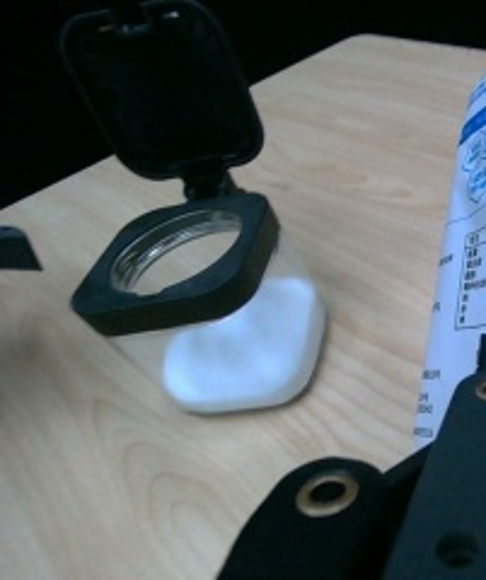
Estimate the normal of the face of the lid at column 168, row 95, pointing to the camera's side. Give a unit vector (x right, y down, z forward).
x=-0.26, y=0.60, z=-0.76

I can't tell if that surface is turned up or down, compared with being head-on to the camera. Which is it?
Down

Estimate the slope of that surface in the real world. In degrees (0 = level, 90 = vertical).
84°

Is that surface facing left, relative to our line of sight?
Yes

